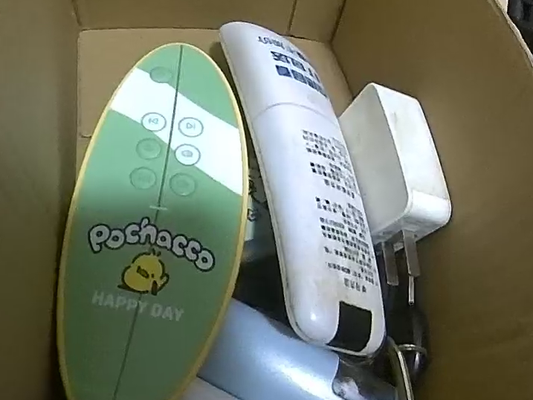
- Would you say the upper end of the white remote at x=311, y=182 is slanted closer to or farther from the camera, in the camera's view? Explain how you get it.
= Ends: upper x=248, y=15; lower x=341, y=359
Axis, lower to upper (right, down, forward): [-0.16, -0.84, 0.52]
Result: farther
